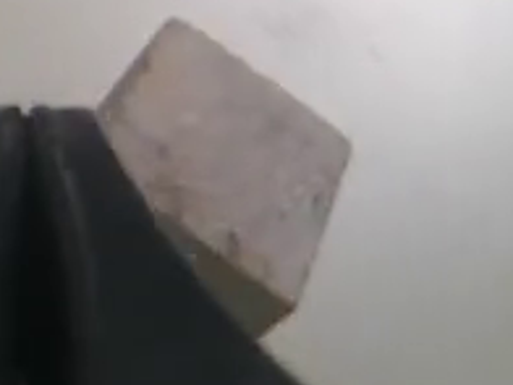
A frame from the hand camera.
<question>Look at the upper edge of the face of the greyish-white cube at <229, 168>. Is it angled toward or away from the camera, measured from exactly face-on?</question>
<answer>Away from the camera.</answer>
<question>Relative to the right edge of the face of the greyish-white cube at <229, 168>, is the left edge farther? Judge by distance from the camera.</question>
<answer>No.</answer>
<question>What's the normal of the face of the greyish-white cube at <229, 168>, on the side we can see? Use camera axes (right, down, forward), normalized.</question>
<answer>[0.50, -0.48, -0.72]</answer>
